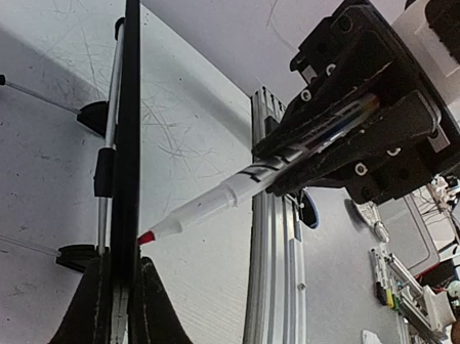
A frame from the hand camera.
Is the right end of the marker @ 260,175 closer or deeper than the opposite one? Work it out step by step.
Ends: right 376,97; left 137,240
Axis, left to right (right, down, forward): (0.84, -0.46, 0.28)
Result: deeper

